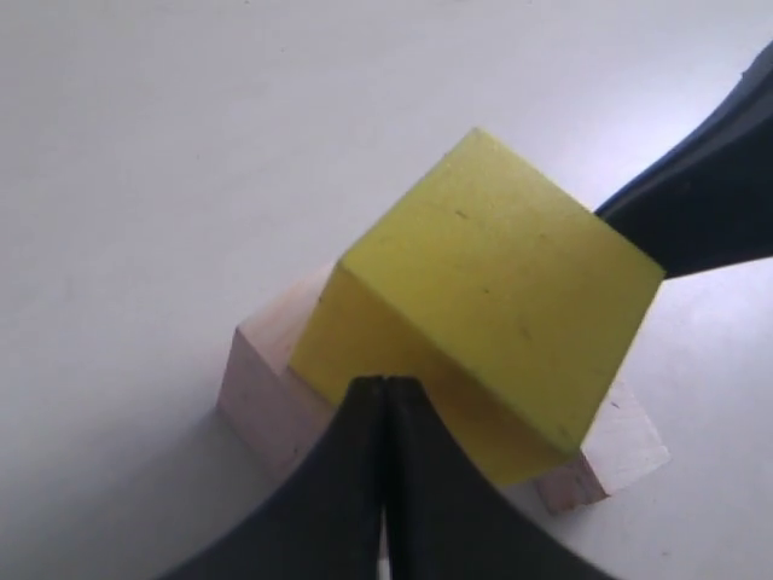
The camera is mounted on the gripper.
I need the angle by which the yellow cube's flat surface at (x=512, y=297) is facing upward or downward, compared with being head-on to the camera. 29° upward
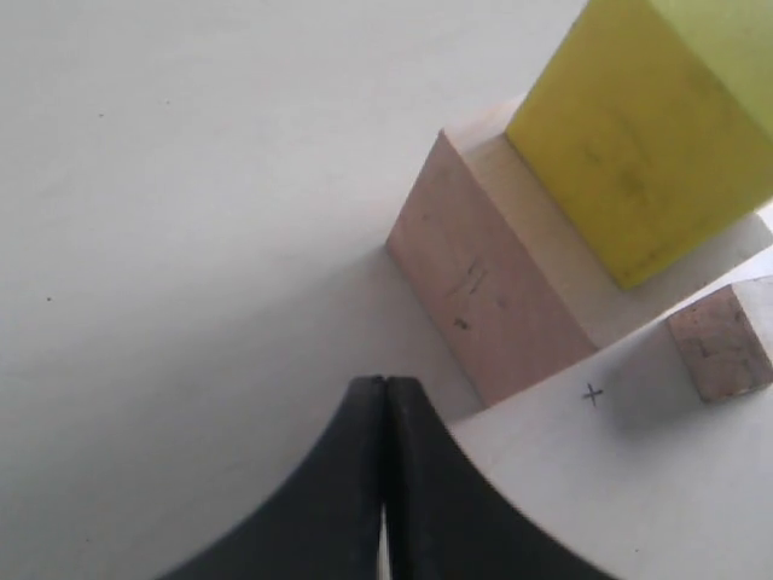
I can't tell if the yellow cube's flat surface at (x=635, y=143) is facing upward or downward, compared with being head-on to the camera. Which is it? downward
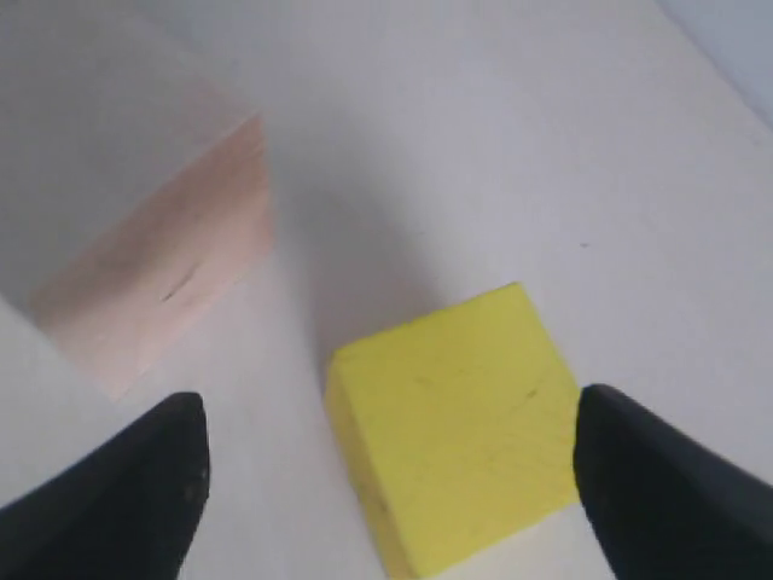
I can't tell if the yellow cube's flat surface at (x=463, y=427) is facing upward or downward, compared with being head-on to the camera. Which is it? upward
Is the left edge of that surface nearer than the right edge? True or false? true
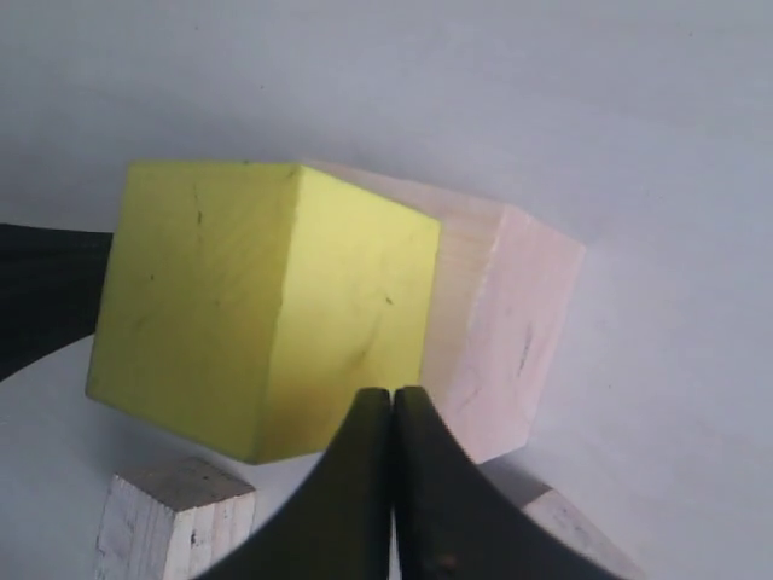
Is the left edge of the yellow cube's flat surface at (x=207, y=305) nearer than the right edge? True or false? false
